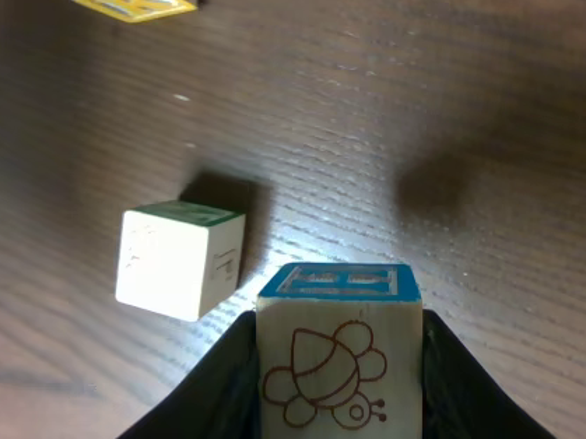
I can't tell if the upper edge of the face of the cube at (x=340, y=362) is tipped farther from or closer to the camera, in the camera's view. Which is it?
closer
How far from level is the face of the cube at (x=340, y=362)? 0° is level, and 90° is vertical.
9°
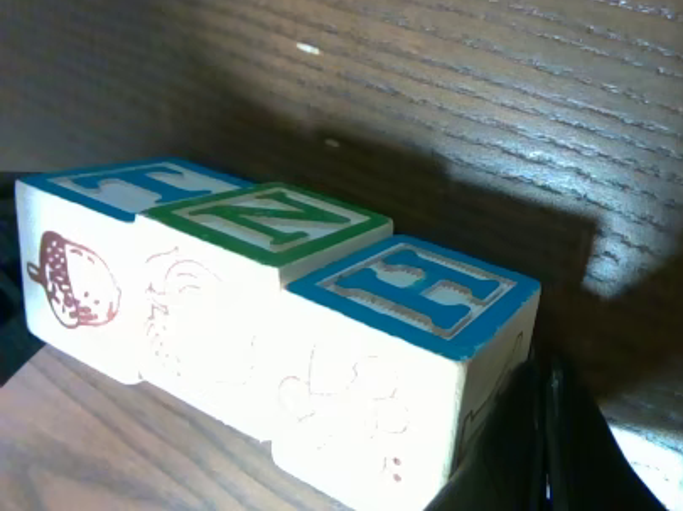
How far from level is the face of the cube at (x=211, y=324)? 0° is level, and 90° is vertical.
3°
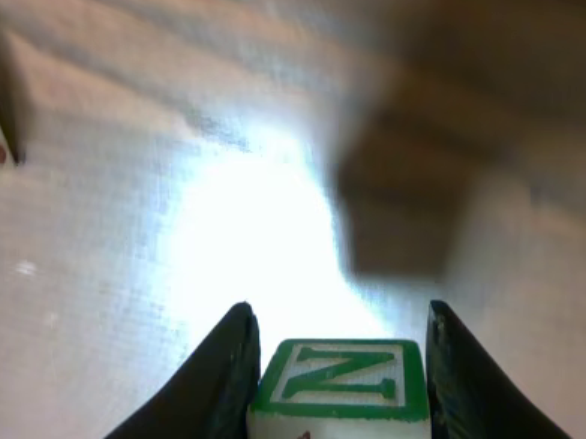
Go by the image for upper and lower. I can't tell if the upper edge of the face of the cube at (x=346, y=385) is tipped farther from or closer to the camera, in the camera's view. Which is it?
farther
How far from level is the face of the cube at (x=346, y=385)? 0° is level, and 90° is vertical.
83°
